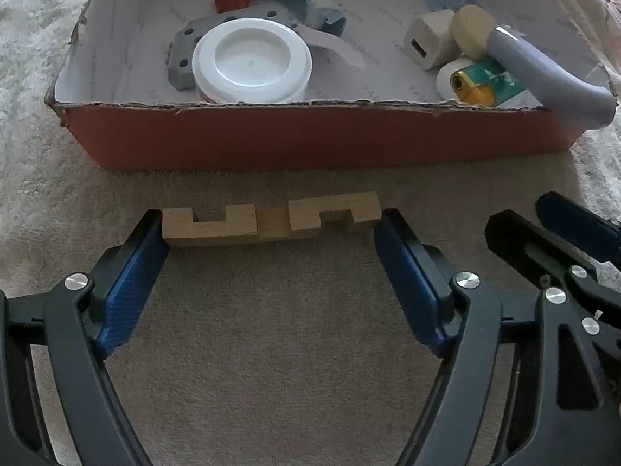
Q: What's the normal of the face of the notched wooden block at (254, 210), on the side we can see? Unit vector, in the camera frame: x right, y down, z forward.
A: [0.12, -0.31, -0.94]
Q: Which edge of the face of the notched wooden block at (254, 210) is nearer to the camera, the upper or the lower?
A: The lower edge
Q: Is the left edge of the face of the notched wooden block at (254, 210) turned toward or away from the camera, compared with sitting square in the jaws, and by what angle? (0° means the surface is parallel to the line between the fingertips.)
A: Toward the camera by 1°
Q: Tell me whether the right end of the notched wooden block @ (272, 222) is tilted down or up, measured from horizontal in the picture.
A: Up
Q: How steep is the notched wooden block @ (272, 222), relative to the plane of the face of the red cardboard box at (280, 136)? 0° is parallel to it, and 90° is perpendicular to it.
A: 8°
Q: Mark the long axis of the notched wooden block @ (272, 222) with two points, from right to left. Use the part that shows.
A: (380, 203) and (162, 235)
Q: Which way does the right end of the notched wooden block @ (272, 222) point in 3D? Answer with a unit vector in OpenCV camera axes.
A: [0.97, -0.17, 0.18]
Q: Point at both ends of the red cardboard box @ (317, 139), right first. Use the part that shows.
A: (582, 132) and (49, 139)
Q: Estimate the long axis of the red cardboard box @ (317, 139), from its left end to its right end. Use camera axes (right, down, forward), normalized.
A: [0.99, -0.04, 0.16]
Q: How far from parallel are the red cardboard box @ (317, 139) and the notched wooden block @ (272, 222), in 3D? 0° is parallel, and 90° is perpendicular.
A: 7°
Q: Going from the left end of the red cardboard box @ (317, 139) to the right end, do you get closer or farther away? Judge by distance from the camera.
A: Farther away
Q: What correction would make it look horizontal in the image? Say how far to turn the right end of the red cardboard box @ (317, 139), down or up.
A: Turn it down by 1°
